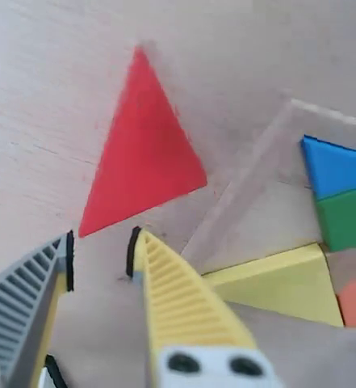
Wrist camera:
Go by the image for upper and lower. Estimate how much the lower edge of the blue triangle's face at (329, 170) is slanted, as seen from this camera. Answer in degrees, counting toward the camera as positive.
-35

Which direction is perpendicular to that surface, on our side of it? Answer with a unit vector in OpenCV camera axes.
(0.06, 0.59, -0.80)

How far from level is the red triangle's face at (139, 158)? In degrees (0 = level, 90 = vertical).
5°

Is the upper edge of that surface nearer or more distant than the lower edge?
Nearer

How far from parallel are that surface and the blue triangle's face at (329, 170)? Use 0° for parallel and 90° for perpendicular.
1°

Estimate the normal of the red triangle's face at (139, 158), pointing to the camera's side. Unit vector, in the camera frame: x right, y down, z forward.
(0.05, 0.59, -0.81)

